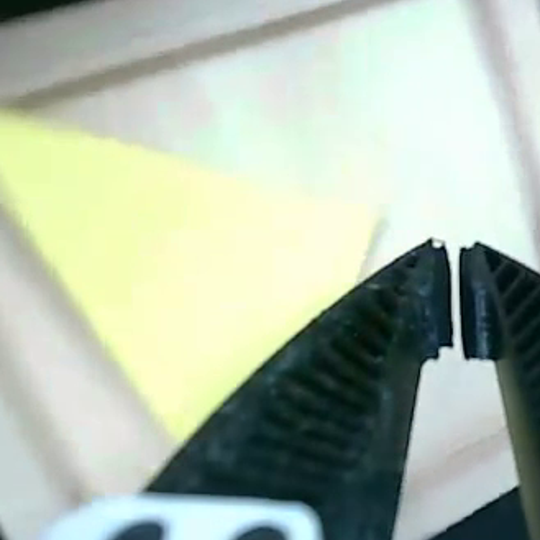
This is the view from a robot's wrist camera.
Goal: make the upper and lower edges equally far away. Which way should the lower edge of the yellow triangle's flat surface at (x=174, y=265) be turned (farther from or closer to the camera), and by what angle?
turn it closer to the camera by 13°
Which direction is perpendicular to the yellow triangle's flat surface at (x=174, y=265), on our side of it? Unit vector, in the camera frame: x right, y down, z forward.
[0.19, 0.22, -0.96]
